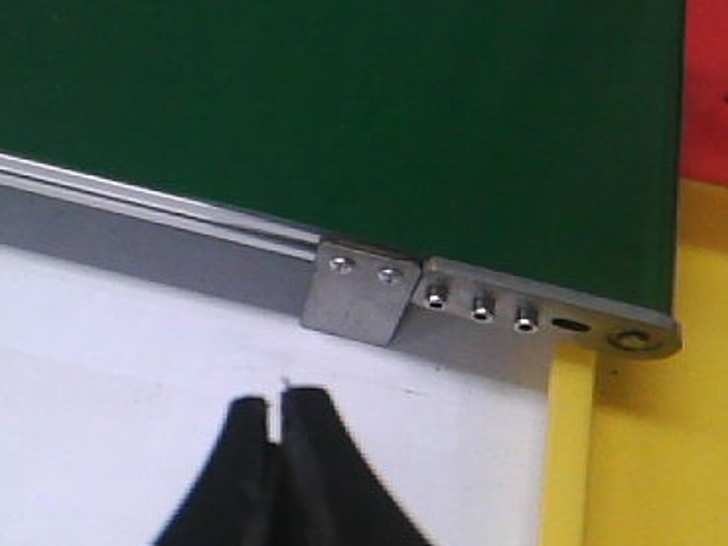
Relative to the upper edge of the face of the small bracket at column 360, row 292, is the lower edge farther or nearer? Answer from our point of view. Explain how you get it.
Normal (right, down, forward): x=-0.19, y=0.87, z=-0.46
Result: Farther.
